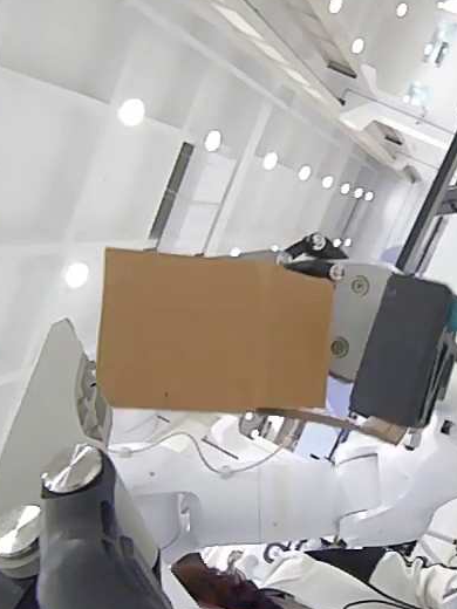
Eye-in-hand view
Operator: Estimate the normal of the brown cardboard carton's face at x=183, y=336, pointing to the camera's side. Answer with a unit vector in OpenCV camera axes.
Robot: (0.03, -0.07, -1.00)
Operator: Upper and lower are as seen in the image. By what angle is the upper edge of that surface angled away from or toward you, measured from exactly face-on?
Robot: away by 1 degree
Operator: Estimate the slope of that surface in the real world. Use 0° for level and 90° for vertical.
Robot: 72 degrees
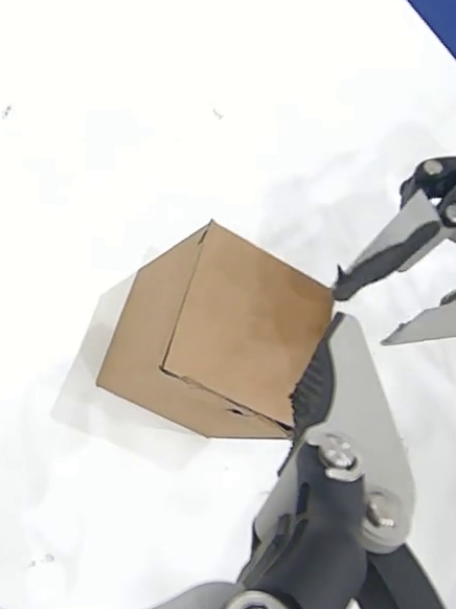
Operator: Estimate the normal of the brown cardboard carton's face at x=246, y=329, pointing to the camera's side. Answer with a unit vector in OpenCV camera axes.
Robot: (0.54, -0.23, -0.81)
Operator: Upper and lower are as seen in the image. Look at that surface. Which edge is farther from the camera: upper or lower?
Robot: upper
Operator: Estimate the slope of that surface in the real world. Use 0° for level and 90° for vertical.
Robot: 1 degree
